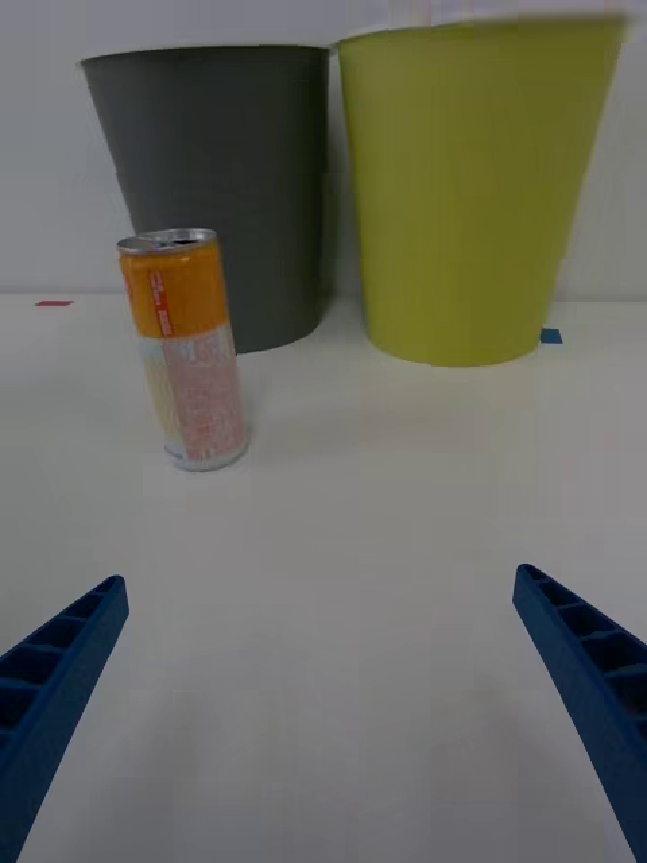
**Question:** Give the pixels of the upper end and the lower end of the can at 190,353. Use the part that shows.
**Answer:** 171,229 and 208,470

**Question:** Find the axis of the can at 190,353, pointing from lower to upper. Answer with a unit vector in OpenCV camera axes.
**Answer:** x=-0.02, y=-0.85, z=-0.52

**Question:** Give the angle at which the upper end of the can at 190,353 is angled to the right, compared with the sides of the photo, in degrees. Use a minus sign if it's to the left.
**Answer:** -9

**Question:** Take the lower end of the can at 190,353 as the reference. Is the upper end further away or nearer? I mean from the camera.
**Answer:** Nearer

